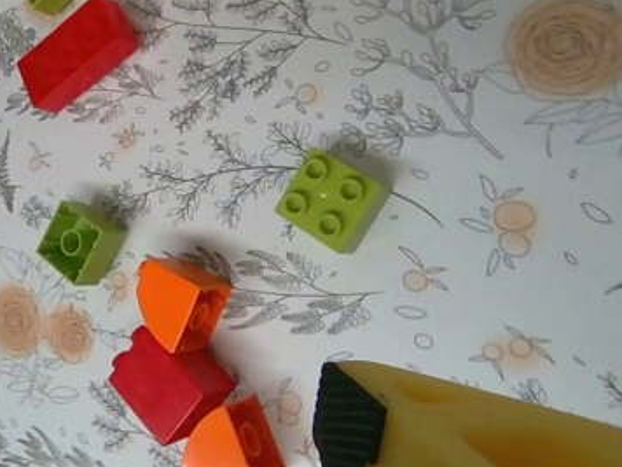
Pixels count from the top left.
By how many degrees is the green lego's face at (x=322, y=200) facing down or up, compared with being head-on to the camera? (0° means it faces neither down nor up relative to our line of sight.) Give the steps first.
Normal (right, down, forward): (-0.34, -0.03, -0.94)
Result: 4 deg up
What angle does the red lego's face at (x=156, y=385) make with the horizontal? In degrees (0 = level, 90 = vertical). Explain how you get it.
Normal (right, down, forward): (-0.33, -0.03, -0.94)
Up: (-0.33, -0.03, -0.94)
Result: 0 deg
